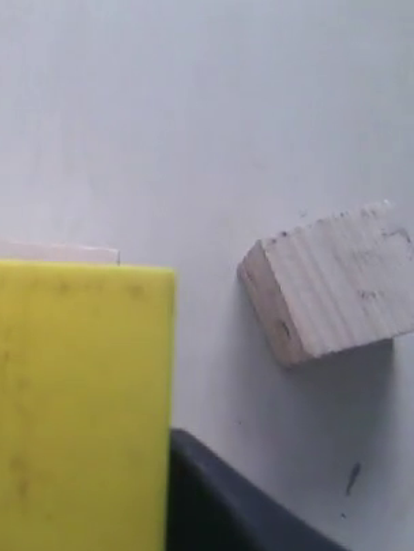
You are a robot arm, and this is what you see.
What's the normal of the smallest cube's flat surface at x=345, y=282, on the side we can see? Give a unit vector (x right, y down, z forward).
(0.11, -0.21, -0.97)
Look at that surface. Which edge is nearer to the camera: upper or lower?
lower
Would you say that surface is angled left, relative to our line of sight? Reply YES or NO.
NO
